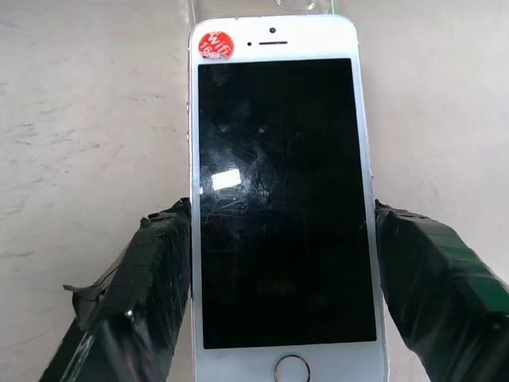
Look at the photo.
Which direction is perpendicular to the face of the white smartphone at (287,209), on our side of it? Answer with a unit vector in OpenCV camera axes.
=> (0.02, -0.15, -0.99)
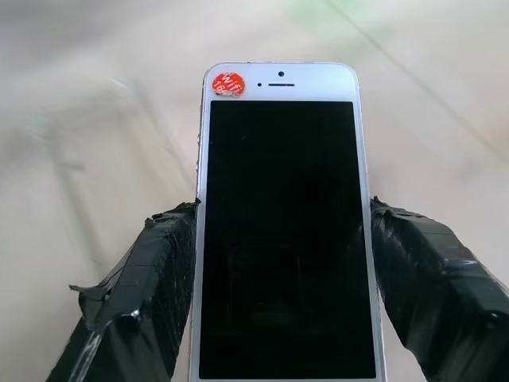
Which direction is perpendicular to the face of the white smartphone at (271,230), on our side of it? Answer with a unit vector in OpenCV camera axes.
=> (-0.04, -0.37, -0.93)
